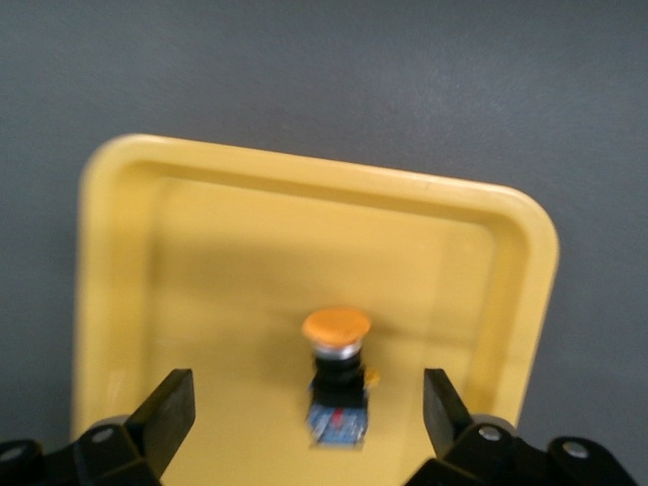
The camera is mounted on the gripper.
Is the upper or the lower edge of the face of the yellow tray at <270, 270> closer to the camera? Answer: Upper
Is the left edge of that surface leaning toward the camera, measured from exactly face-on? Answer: No
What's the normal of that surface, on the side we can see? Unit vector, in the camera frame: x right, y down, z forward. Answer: x=-0.09, y=0.16, z=-0.98
